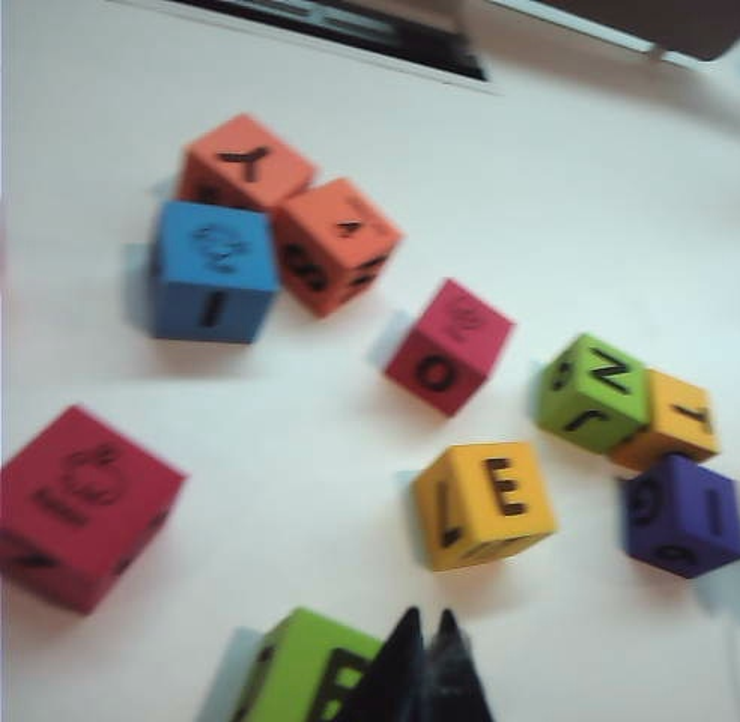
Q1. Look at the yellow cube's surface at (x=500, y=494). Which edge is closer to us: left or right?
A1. Left

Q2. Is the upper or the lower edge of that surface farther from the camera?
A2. Upper

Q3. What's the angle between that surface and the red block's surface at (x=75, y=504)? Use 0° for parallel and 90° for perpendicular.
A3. 1 degree

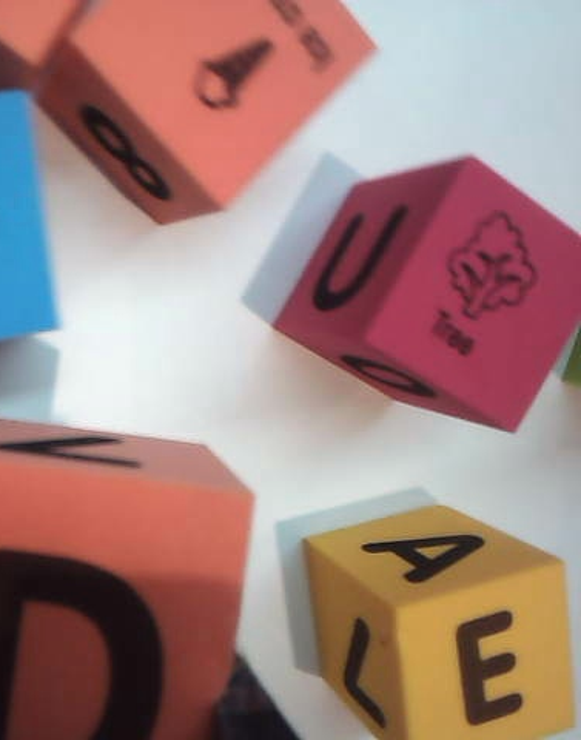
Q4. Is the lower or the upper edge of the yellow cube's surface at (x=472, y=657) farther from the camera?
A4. Lower

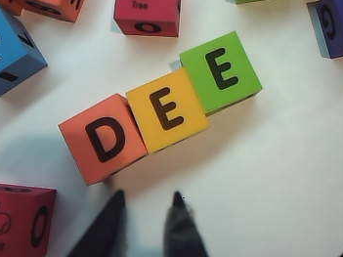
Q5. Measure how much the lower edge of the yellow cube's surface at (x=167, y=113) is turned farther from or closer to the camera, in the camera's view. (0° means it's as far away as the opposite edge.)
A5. Closer by 4 degrees

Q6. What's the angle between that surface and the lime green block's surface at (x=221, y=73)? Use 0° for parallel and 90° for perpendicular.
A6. 1 degree

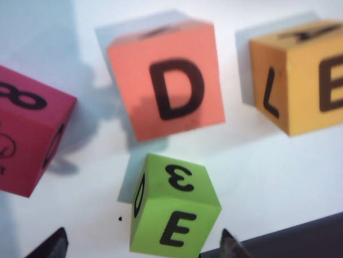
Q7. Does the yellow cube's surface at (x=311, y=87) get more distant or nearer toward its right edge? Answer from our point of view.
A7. More distant

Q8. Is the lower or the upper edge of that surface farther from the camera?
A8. Lower

